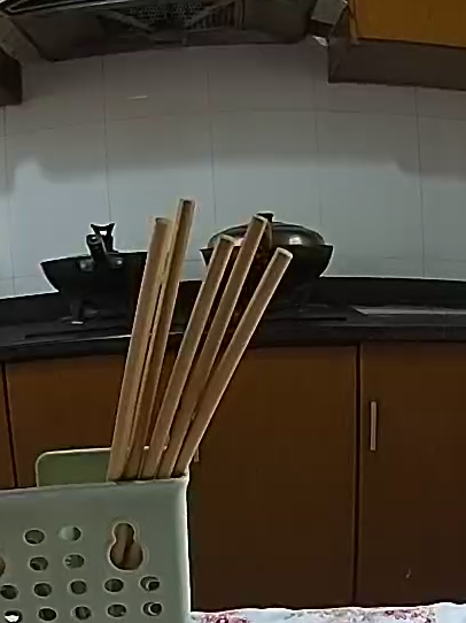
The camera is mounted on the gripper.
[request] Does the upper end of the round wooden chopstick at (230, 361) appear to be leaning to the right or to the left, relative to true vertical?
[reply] right
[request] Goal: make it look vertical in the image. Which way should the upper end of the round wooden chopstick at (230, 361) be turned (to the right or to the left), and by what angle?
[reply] turn it left by 26 degrees
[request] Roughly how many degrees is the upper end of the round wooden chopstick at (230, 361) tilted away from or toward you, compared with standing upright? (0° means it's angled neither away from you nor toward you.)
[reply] toward by 18 degrees
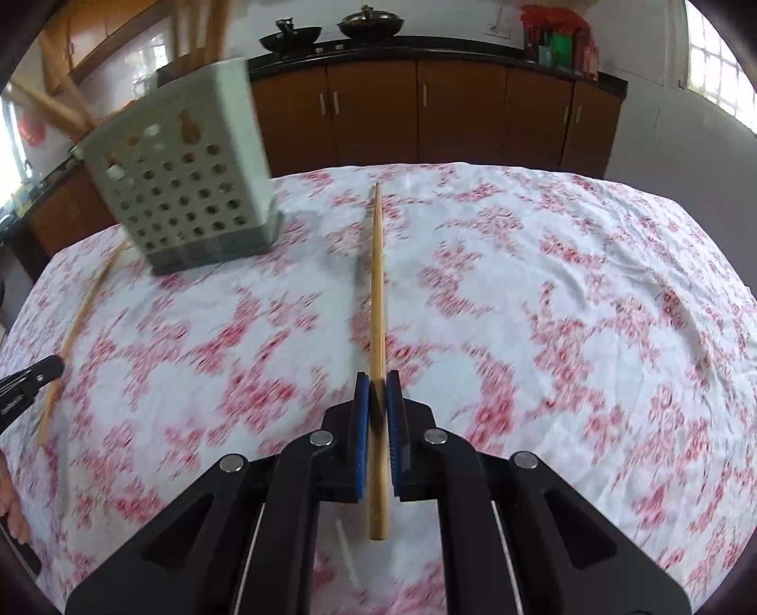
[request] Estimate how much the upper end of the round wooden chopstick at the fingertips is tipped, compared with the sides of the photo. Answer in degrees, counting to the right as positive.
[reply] 0
